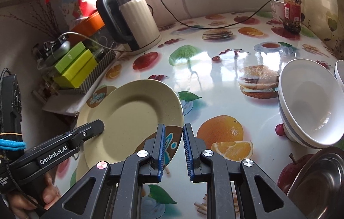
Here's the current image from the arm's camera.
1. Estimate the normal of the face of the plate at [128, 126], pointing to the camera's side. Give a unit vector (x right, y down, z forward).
[-0.32, -0.44, -0.84]
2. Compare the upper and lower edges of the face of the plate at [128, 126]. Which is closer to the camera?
the lower edge
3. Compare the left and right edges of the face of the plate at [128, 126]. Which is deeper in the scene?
the left edge
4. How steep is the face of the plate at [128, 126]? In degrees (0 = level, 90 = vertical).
8 degrees
